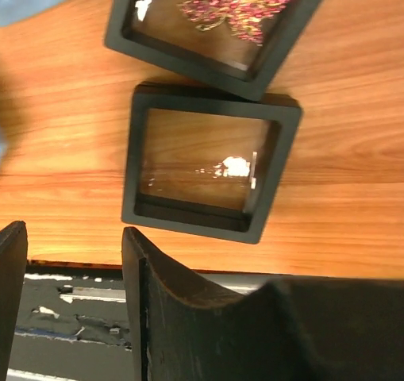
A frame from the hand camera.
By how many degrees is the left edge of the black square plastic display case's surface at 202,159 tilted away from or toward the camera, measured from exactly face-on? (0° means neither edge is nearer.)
0°.

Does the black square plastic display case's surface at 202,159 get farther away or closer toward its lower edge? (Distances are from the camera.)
Farther away.

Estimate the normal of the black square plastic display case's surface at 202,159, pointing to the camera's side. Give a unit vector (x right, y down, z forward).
[0.00, 0.46, -0.89]

